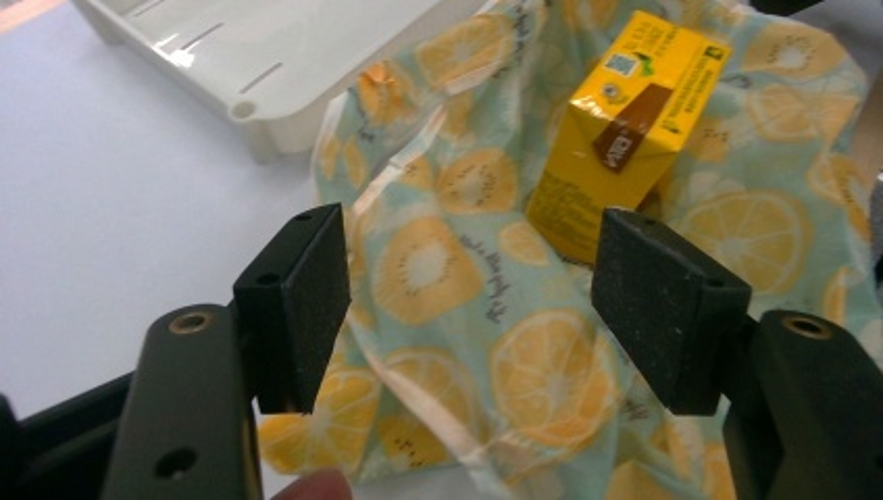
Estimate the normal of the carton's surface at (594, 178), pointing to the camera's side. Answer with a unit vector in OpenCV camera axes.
(-0.53, 0.72, -0.45)
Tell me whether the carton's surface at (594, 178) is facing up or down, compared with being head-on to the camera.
down
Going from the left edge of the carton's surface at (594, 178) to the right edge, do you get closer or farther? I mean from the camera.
closer
